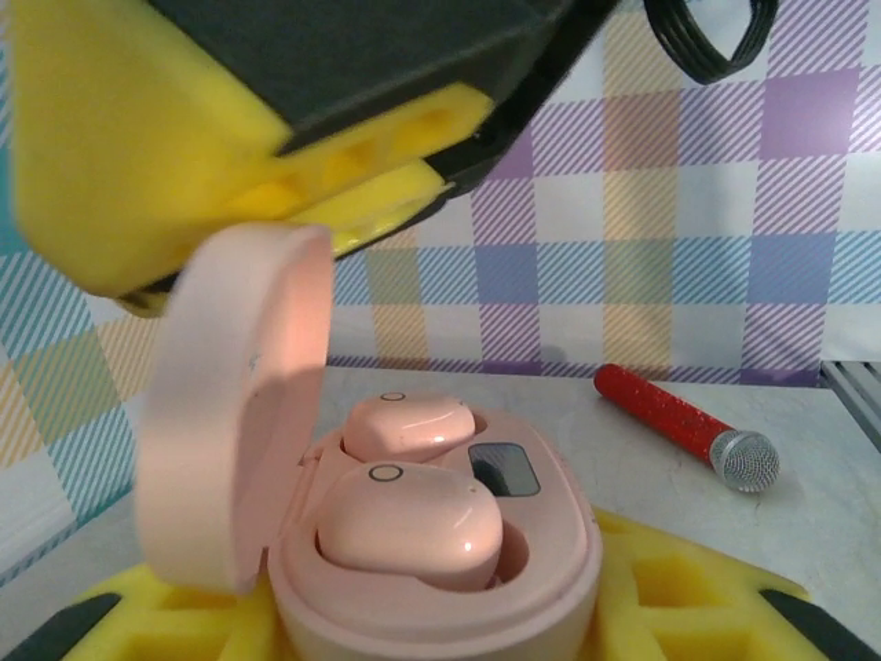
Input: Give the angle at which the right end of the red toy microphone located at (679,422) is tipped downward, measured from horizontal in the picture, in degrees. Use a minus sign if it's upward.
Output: 31
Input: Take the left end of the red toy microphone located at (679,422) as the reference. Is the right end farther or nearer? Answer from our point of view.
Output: Nearer
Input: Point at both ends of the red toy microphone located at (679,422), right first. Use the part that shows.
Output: (774,480) and (596,371)
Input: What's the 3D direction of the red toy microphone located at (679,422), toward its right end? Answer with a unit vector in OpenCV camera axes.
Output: (0.27, 0.26, -0.93)
